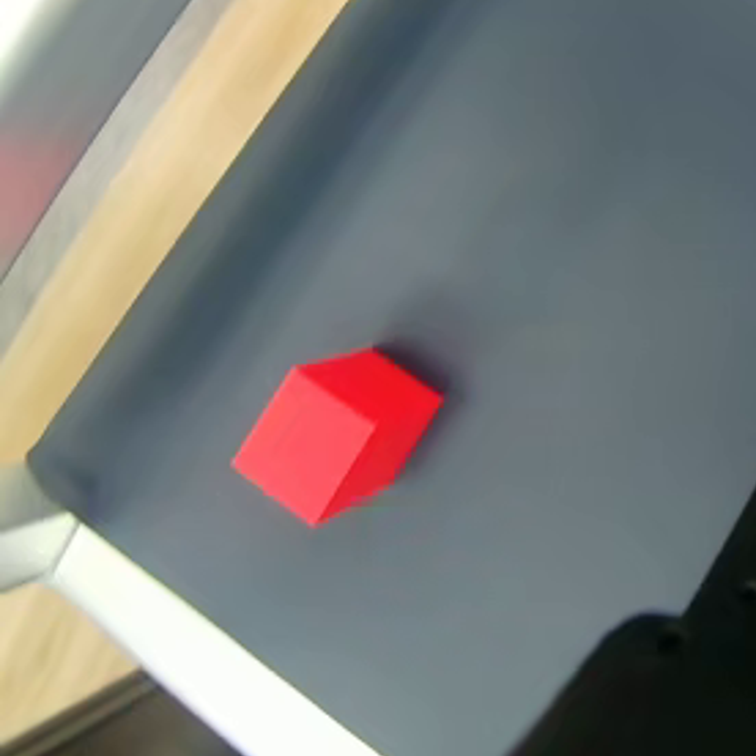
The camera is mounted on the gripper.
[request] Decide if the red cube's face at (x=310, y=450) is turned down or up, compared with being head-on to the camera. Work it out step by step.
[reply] Normal (right, down, forward): (-0.58, 0.15, -0.80)
Result: down
